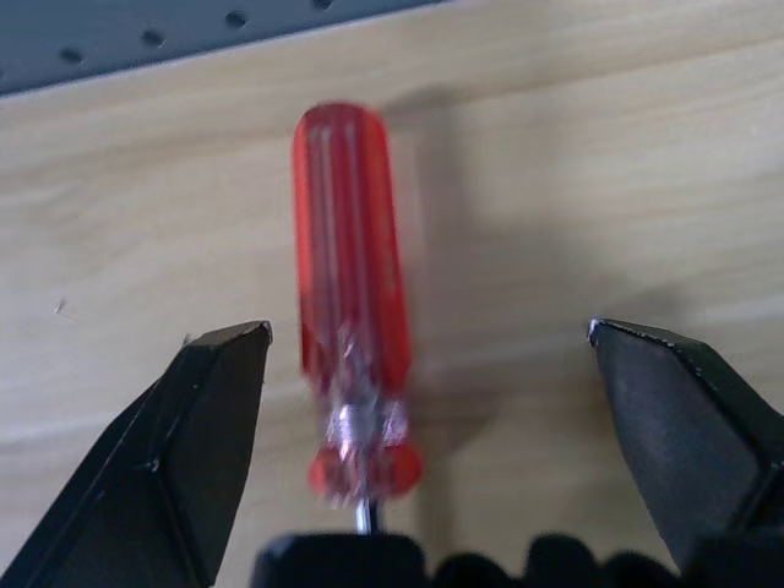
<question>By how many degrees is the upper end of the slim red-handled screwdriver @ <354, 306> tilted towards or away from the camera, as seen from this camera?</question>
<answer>Away from the camera by 14 deg.</answer>
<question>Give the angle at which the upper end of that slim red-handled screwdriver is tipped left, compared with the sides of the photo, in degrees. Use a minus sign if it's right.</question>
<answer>6</answer>
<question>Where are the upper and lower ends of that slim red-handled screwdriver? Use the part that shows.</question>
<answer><333, 102> and <375, 513></answer>
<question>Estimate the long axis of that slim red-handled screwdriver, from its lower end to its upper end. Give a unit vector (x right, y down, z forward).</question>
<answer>x=-0.11, y=-0.97, z=0.21</answer>
